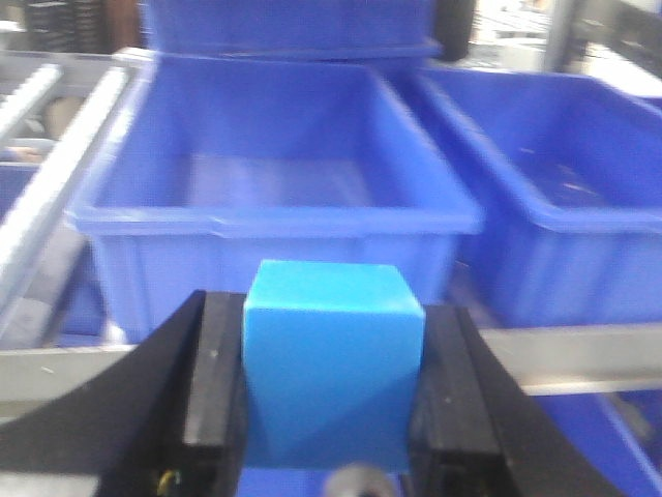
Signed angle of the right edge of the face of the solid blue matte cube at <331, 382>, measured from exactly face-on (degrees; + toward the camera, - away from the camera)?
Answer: -2
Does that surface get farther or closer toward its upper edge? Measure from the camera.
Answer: Closer
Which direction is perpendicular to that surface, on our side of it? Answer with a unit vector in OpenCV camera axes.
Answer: (0.03, 0.38, -0.92)
